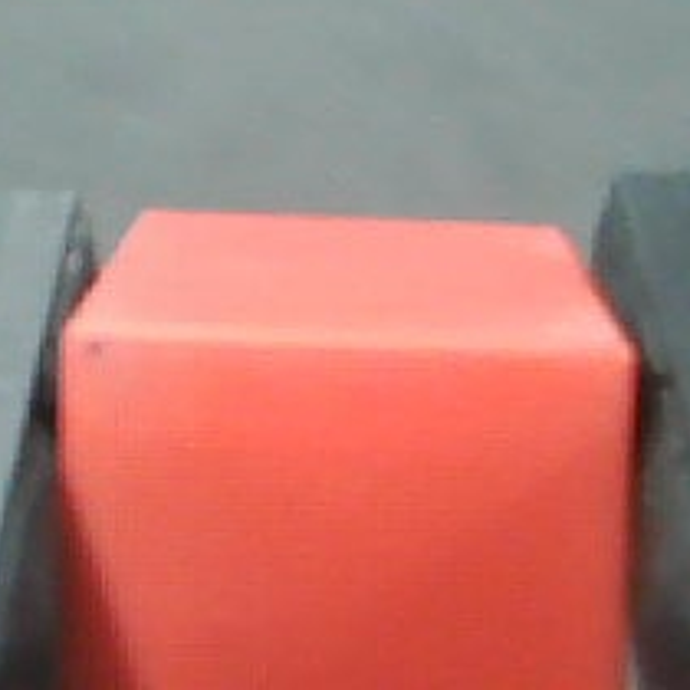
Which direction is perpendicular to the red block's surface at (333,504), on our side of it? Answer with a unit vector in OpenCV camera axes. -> [0.06, 0.33, -0.94]
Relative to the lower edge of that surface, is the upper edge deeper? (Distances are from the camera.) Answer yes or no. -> No.
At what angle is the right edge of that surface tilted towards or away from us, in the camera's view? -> 3 deg away.
